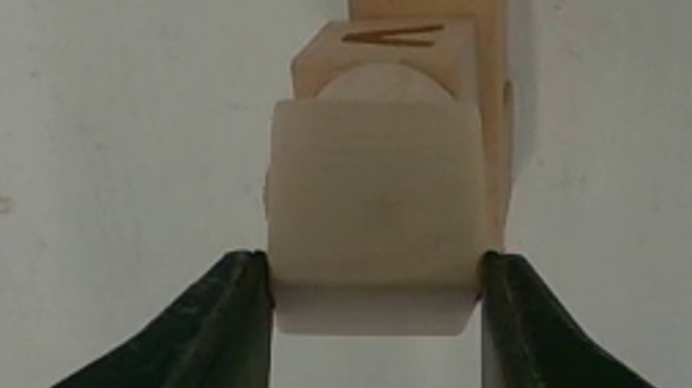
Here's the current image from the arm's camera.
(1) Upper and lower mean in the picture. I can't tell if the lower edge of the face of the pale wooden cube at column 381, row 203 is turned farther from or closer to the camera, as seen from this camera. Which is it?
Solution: closer
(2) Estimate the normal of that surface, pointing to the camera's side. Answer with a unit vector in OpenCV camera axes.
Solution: x=-0.02, y=-0.38, z=-0.93
